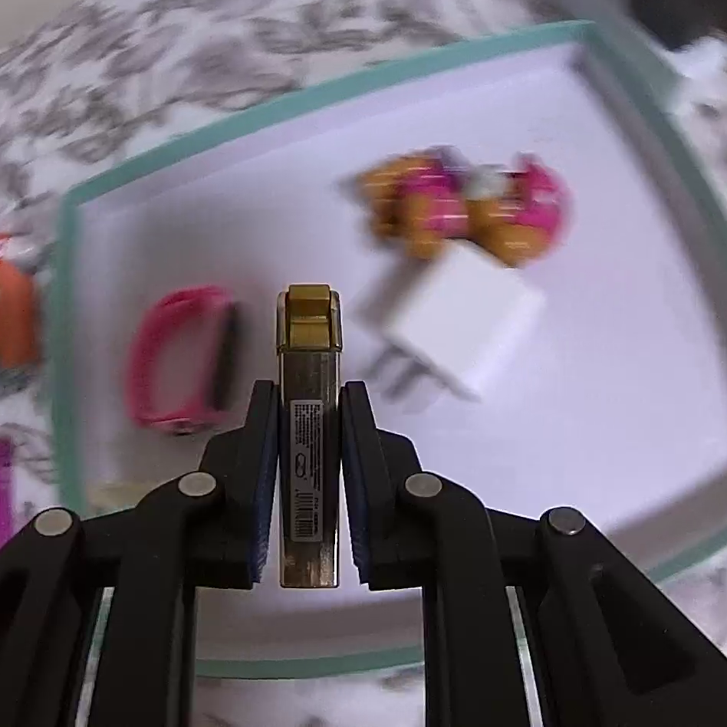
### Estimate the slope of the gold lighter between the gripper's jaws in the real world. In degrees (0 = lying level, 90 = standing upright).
11 degrees

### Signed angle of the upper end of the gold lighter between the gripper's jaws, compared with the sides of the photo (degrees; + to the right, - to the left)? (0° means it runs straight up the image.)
-1

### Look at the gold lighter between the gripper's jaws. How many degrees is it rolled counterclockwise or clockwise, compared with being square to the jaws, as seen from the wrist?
1 degree counterclockwise

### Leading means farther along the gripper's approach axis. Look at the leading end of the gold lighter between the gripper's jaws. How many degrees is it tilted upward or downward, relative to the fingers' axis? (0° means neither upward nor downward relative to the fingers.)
63 degrees upward

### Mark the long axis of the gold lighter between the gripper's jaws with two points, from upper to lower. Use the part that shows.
column 306, row 284 and column 310, row 588

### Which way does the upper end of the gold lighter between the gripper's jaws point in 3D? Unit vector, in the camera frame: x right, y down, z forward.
(-0.03, -1.00, 0.01)

